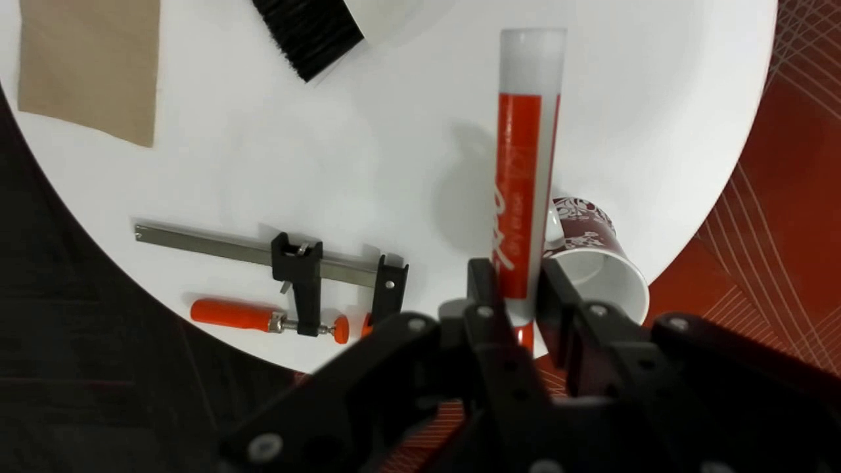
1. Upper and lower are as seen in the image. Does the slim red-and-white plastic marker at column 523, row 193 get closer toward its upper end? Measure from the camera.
yep
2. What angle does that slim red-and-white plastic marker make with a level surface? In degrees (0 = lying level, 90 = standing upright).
1°
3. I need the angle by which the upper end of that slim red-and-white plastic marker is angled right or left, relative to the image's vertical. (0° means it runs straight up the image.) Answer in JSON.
{"direction": "right", "degrees": 3}
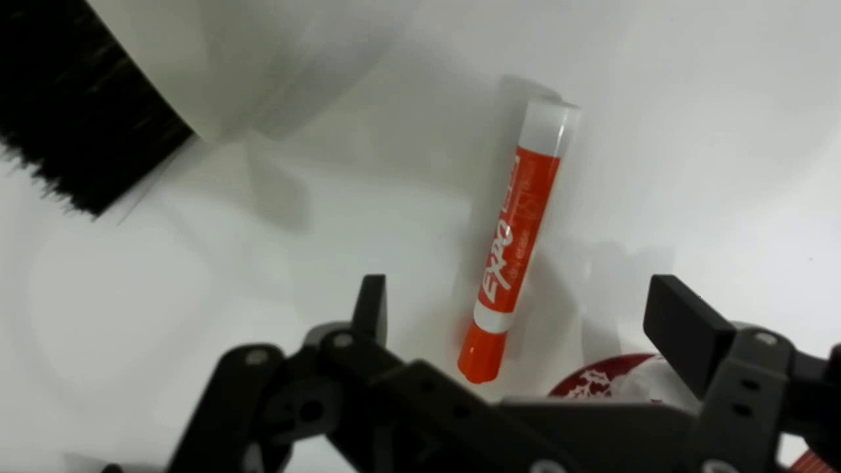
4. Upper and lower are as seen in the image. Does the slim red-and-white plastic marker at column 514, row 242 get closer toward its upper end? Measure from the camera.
yep
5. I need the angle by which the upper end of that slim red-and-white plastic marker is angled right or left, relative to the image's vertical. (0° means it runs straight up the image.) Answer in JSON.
{"direction": "right", "degrees": 17}
